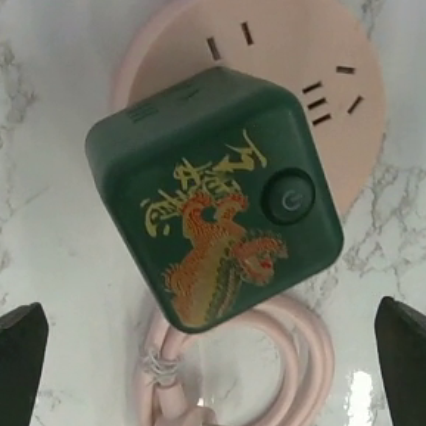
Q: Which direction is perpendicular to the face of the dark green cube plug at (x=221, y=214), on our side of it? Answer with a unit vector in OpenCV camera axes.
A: x=0.27, y=0.31, z=-0.91
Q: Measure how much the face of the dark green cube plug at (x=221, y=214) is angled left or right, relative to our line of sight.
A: 17° right.
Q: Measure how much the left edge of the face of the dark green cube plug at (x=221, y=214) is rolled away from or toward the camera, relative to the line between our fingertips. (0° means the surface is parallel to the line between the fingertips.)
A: 16° toward the camera.
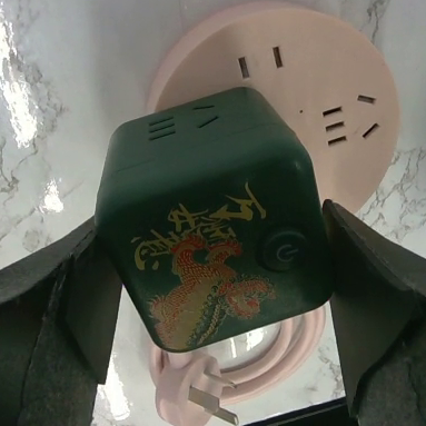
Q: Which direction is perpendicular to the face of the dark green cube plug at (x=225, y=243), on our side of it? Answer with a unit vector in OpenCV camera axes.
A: x=0.11, y=0.51, z=-0.85
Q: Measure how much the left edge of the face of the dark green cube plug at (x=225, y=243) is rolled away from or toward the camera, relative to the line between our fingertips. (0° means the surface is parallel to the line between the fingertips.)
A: 8° toward the camera.
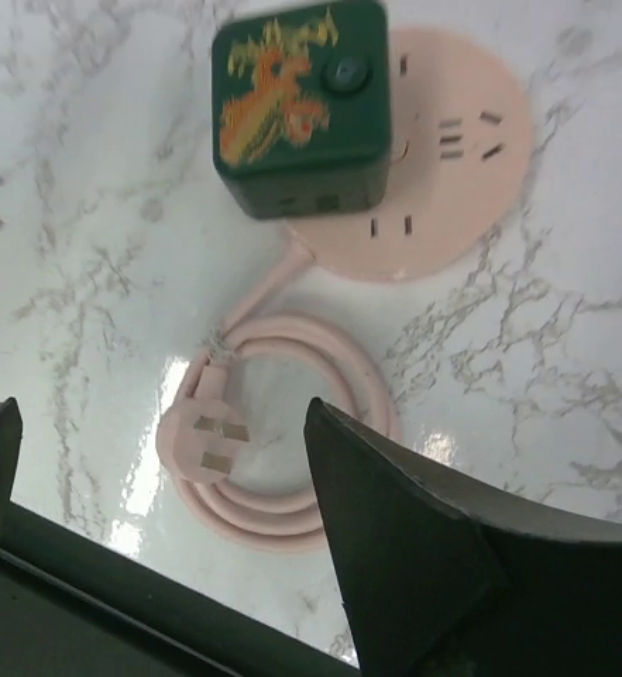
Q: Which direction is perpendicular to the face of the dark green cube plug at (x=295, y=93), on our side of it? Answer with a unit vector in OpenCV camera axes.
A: x=-0.06, y=-0.07, z=-1.00
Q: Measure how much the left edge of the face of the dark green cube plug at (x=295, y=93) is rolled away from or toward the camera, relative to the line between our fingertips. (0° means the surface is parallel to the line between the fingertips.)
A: 18° away from the camera.
